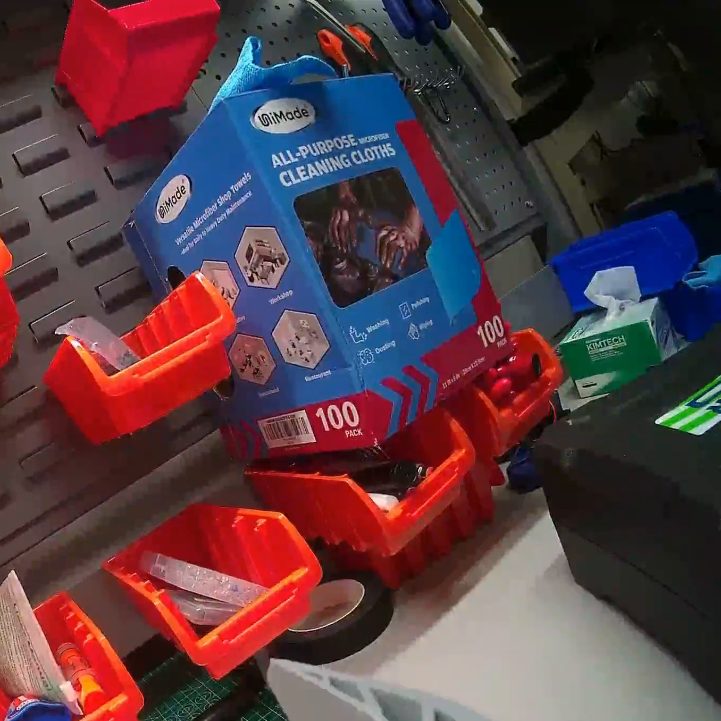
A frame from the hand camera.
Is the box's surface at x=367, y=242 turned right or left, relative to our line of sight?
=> Right
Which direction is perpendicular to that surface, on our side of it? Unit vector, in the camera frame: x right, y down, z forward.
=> (0.69, -0.18, -0.70)
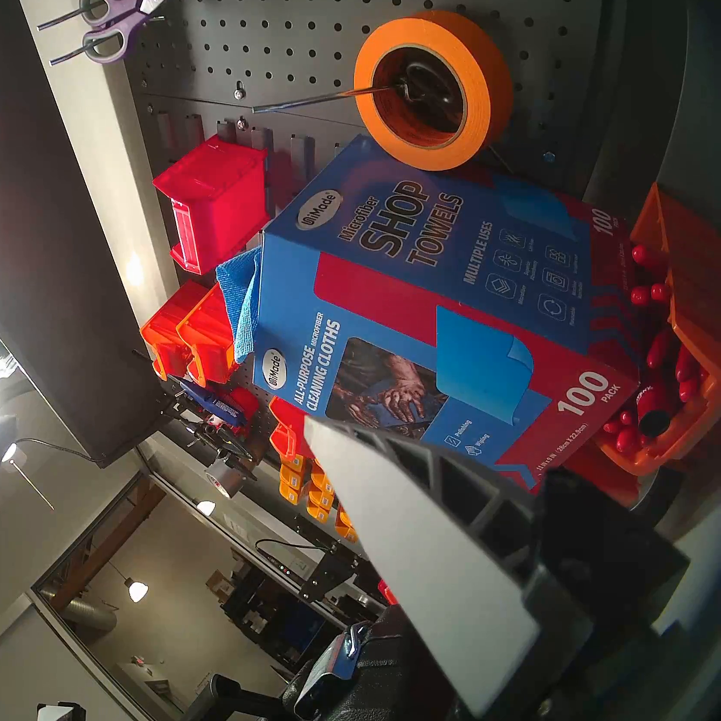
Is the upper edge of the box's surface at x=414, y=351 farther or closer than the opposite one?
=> Closer
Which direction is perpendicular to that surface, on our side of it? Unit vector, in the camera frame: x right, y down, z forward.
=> (-0.37, 0.65, -0.66)
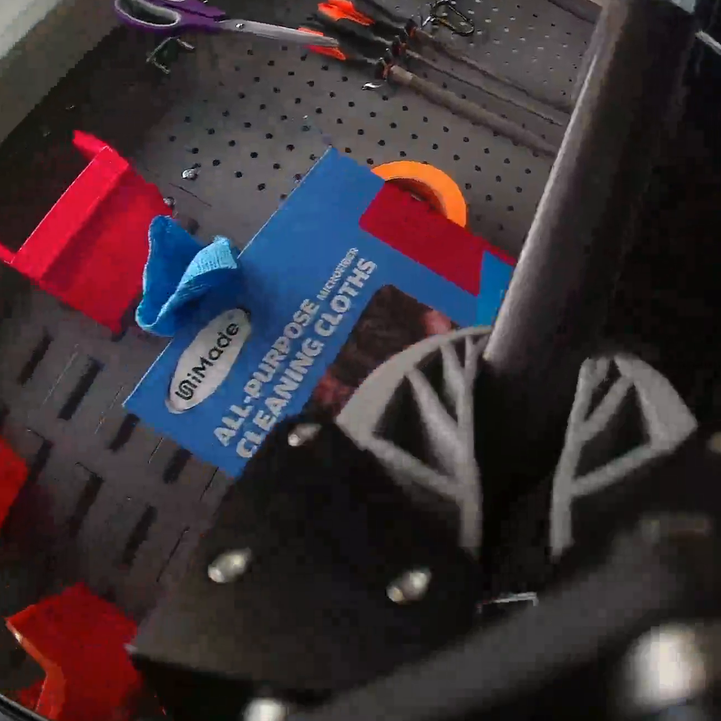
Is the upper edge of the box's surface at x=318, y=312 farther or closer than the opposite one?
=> Farther
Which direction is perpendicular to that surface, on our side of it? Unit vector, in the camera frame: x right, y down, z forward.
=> (0.12, -0.20, -0.97)
